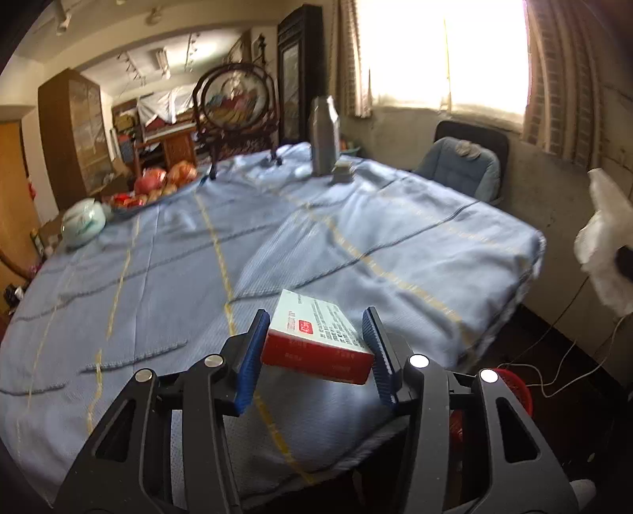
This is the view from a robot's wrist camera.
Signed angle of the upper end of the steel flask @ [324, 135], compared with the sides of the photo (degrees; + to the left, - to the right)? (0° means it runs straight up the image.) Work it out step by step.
Ends: upper [323, 95]; lower [325, 176]
Result: 1
